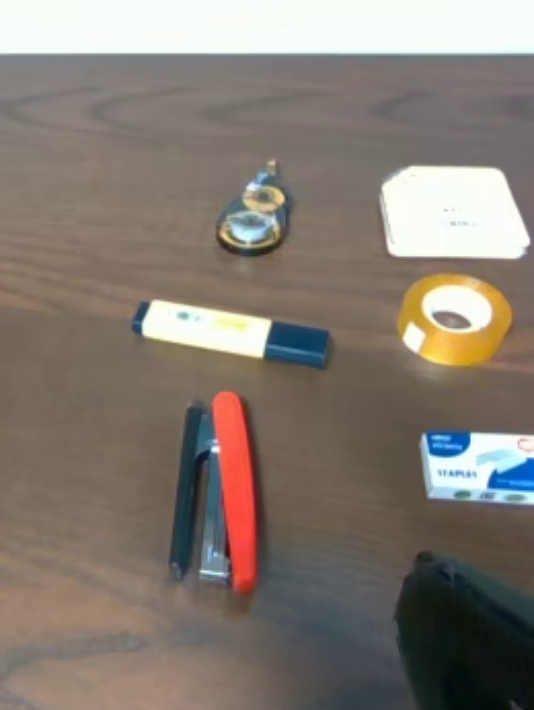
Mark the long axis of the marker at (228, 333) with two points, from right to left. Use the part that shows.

(328, 351) and (133, 316)

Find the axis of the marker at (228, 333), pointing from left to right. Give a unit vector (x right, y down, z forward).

(0.98, 0.19, -0.11)

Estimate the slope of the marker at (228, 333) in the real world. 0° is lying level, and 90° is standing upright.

2°

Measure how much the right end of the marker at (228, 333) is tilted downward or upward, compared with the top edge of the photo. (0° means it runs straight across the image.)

downward by 10°

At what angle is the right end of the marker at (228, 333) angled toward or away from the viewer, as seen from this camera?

toward the viewer by 10°

